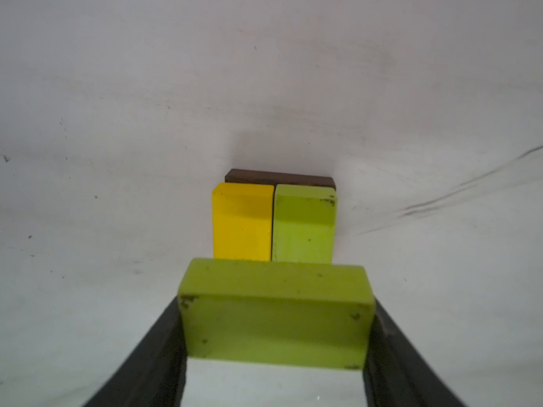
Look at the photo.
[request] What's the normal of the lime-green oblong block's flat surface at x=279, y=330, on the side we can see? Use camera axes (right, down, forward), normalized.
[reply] x=-0.07, y=0.46, z=-0.88
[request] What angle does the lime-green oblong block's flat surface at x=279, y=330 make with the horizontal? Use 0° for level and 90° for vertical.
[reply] 6°
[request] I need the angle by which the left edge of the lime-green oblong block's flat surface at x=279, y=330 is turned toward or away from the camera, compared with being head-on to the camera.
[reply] 4° away from the camera
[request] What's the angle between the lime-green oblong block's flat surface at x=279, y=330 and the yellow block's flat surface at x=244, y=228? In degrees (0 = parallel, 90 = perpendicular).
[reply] 8°
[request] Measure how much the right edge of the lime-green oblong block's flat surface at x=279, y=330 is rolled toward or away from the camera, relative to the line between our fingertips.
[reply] 4° toward the camera
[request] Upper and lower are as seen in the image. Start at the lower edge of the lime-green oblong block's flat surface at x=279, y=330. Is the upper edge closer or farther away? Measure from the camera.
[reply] Closer
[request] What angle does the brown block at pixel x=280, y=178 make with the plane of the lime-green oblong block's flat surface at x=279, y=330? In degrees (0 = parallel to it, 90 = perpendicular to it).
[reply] 4°
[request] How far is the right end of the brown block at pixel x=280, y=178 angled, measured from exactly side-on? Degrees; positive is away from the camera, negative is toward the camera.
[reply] 3
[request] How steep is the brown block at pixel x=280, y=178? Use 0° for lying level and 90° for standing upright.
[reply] 7°
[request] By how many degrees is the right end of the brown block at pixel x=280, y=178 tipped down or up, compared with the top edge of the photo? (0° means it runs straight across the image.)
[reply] 4° down
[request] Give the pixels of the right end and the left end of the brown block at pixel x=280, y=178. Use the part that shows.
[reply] x=335, y=182 and x=225, y=175
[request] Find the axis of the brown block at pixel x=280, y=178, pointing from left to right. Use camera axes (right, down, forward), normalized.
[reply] x=1.00, y=0.06, z=0.03
